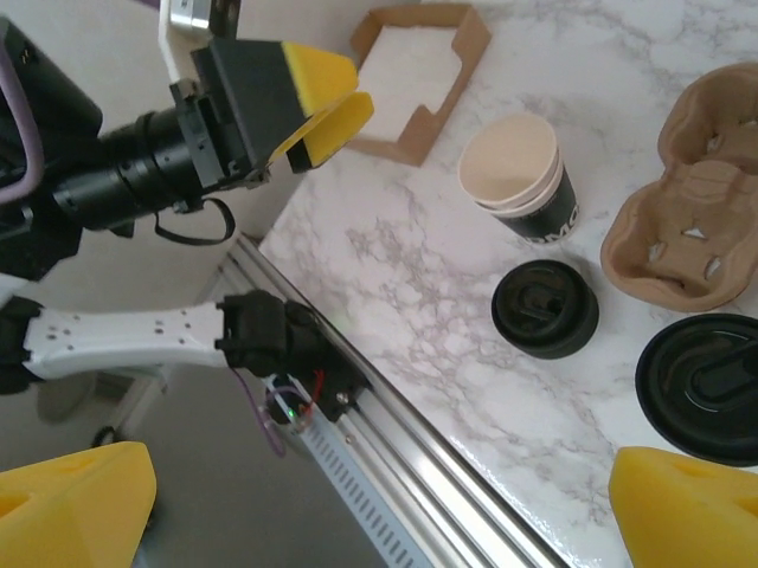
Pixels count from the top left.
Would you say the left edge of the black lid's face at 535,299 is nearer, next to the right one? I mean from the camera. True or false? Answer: False
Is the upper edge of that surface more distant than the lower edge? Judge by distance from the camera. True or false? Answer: True
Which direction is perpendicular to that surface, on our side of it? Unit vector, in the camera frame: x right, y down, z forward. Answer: [-0.54, -0.35, -0.77]
